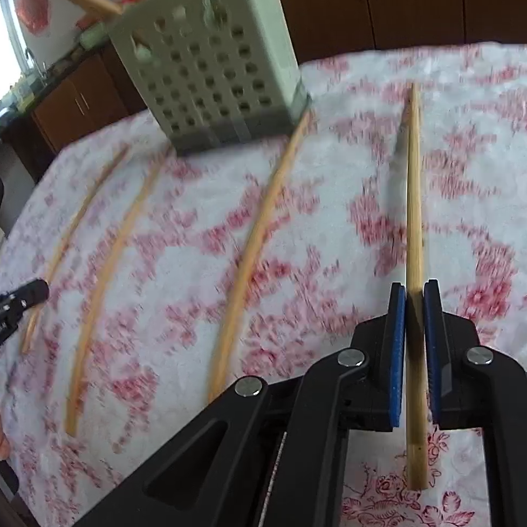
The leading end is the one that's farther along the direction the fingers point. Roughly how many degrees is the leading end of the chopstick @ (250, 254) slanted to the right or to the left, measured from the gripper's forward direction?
1° right
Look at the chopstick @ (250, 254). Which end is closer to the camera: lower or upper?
Lower
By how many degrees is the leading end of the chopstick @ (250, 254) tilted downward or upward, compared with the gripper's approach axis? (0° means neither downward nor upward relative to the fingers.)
34° up
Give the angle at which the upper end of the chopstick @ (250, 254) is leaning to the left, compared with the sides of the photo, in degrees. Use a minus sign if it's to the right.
-18
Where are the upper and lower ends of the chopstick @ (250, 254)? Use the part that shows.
(309, 109) and (212, 403)
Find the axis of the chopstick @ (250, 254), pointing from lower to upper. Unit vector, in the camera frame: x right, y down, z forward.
[0.28, -0.85, 0.45]
